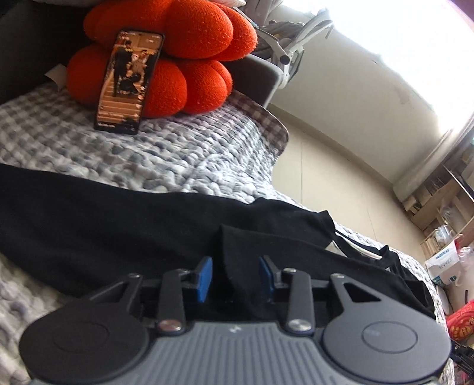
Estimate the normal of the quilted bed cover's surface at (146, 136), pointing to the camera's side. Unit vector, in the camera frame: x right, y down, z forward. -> [0.38, -0.72, -0.58]
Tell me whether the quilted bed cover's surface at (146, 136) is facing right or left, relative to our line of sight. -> right
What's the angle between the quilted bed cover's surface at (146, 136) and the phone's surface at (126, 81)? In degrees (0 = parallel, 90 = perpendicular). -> 73°
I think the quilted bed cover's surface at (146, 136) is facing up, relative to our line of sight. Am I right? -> yes
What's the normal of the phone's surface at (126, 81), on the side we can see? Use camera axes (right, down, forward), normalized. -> [0.26, 0.42, -0.87]
